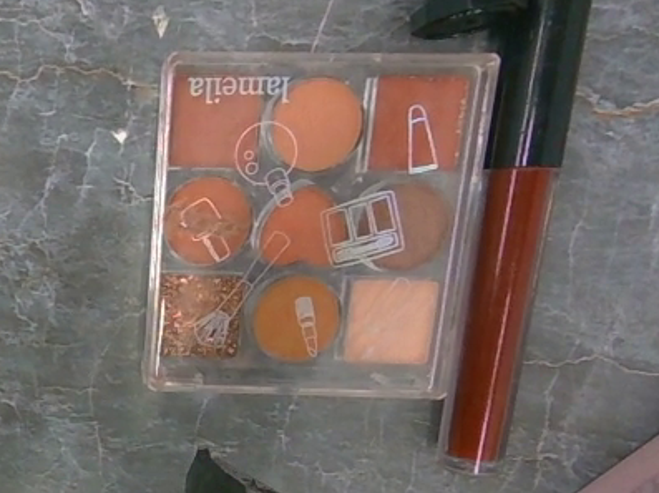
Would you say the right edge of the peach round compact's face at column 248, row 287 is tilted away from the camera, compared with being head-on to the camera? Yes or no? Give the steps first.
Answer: Normal (right, down, forward): x=0.38, y=0.08, z=-0.92
Result: Yes.
